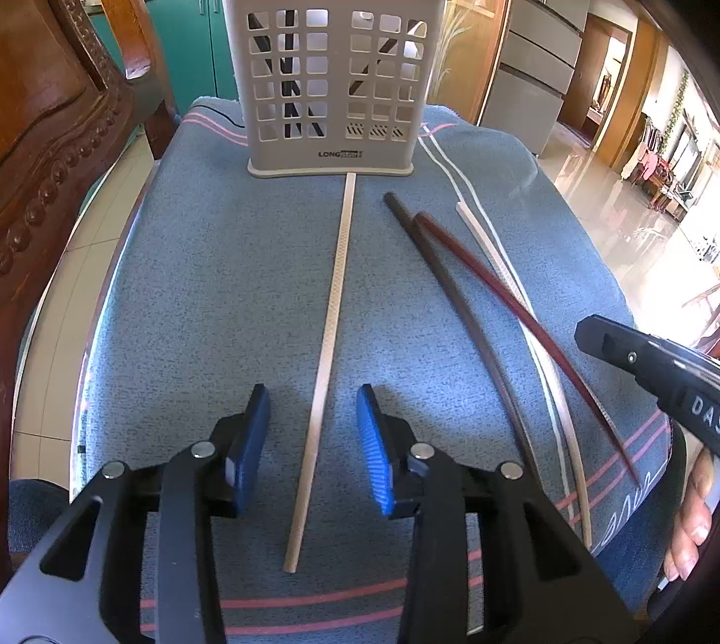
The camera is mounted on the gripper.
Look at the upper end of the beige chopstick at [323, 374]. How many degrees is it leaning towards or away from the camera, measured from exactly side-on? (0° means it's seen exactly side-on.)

36° away.

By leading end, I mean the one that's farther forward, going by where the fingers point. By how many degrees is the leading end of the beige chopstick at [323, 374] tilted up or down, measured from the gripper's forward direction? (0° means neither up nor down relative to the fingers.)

43° up.

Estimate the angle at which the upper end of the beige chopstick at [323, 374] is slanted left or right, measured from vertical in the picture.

9° right.

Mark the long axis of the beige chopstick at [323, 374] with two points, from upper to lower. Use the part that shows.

[352, 172] and [289, 573]

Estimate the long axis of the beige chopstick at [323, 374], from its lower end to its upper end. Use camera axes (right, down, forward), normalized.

x=0.08, y=-0.84, z=0.53

